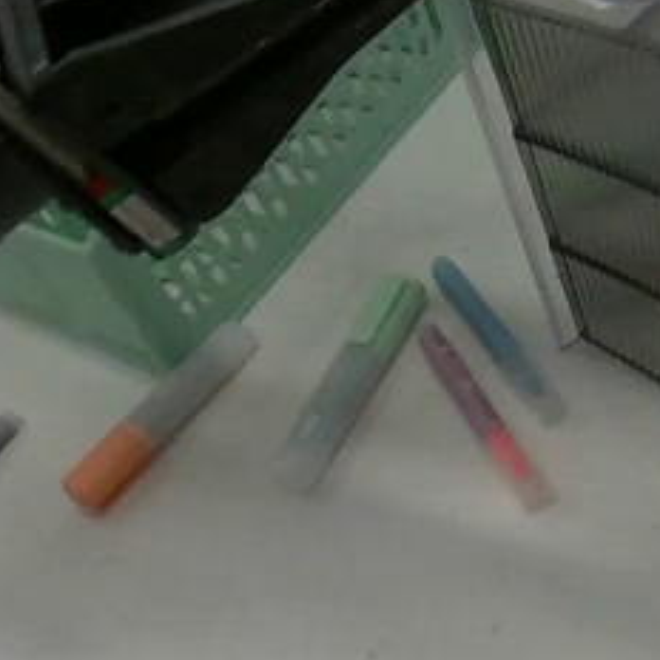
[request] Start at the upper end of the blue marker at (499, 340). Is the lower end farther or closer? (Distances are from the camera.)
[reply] closer
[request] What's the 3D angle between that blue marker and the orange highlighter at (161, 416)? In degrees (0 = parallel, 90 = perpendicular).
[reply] 64 degrees
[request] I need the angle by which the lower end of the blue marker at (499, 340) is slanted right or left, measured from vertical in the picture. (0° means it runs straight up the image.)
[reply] right by 38 degrees
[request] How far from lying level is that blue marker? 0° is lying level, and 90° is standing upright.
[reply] 6 degrees
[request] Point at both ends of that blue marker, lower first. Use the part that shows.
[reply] (559, 420) and (436, 260)
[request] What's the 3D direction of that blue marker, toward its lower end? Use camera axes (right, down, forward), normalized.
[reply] x=0.39, y=0.58, z=-0.71
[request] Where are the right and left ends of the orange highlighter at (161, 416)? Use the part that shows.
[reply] (248, 330) and (75, 502)
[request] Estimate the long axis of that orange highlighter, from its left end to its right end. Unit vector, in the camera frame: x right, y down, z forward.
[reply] x=0.64, y=-0.63, z=0.44
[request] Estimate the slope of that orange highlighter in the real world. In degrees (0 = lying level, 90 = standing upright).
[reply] 5 degrees
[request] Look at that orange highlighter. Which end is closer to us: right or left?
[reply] left
